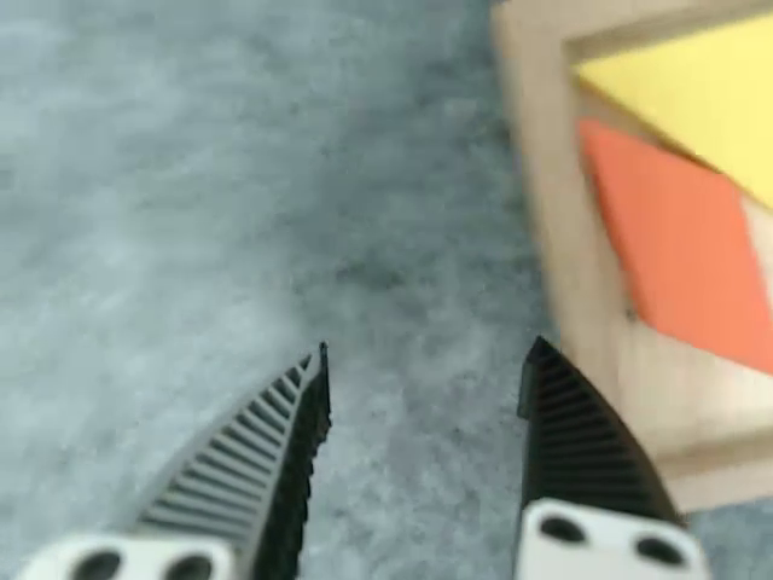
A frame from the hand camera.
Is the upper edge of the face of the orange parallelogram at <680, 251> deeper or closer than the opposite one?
Closer
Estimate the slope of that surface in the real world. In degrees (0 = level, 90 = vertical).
1 degree
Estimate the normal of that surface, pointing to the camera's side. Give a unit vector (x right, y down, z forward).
[0.02, 0.27, -0.96]
